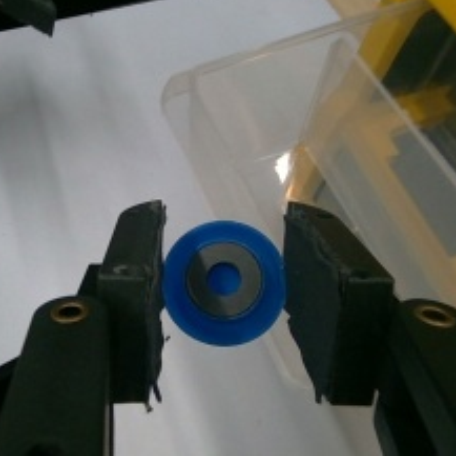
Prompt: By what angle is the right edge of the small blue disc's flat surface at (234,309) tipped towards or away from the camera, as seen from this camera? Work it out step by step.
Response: Normal (right, down, forward): (-0.12, -0.24, -0.96)
Result: 6° towards.

